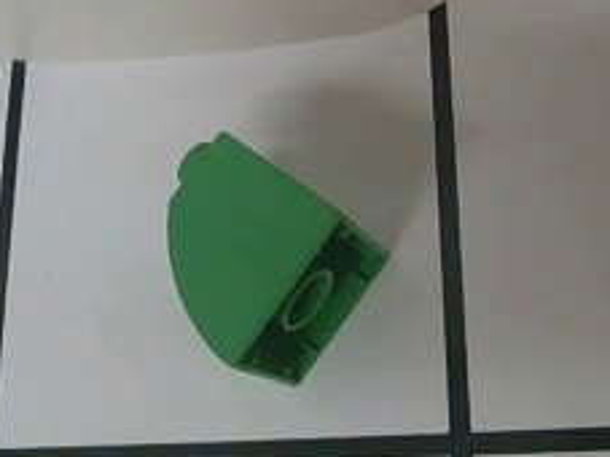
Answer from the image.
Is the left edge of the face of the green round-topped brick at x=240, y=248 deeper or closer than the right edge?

deeper

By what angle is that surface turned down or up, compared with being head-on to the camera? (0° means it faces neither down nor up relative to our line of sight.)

up by 15°

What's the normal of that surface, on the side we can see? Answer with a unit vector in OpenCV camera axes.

(-0.32, -0.25, -0.91)

